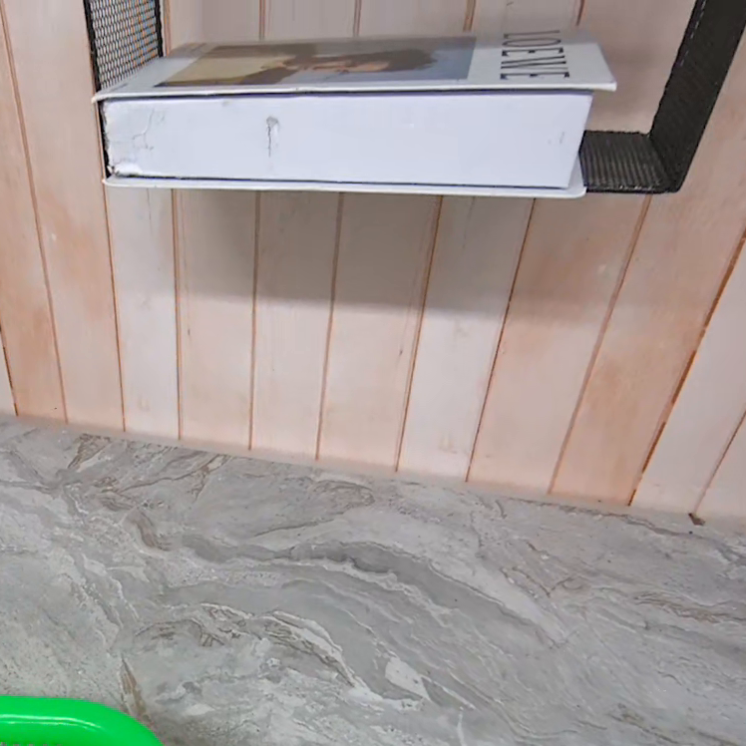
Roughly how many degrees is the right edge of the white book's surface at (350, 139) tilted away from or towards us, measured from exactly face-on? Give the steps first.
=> Normal (right, down, forward): [-0.11, 0.45, -0.89]
Result: 8 deg towards us
